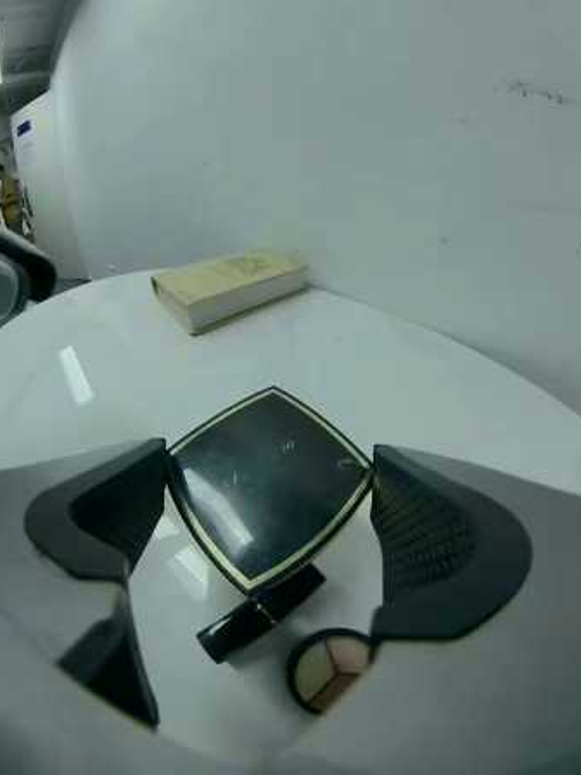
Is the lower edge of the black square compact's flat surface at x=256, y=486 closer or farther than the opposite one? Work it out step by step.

Normal (right, down, forward): [0.06, -0.58, -0.82]
Result: Closer.

